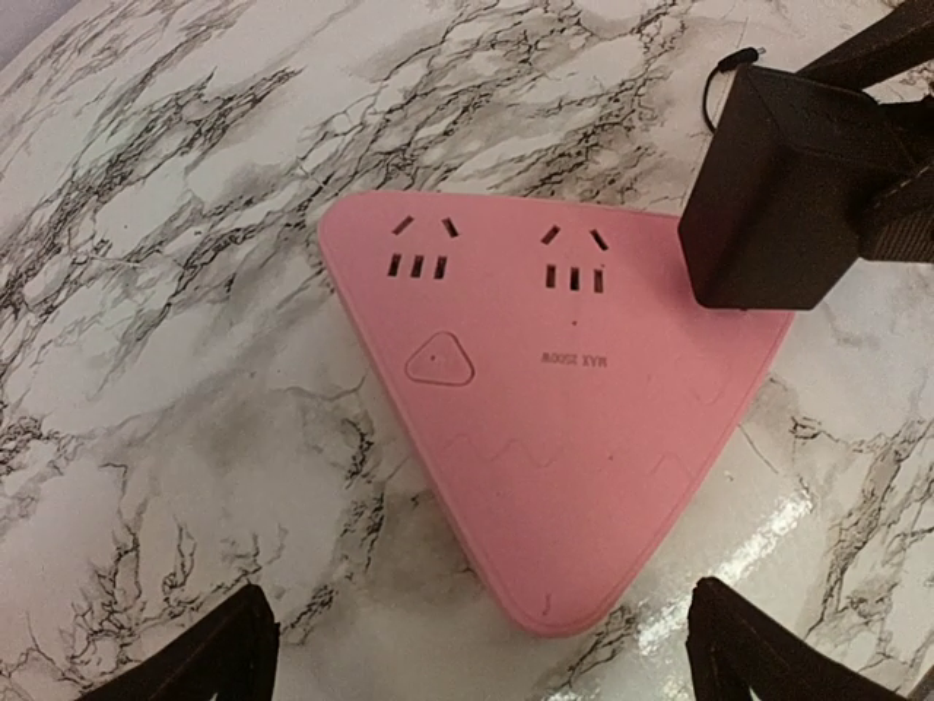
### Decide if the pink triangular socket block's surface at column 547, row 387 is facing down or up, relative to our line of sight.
Up

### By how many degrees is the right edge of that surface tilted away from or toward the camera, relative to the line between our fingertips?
2 degrees toward

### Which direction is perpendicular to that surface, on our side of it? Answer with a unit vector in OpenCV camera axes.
(-0.07, -0.43, -0.90)

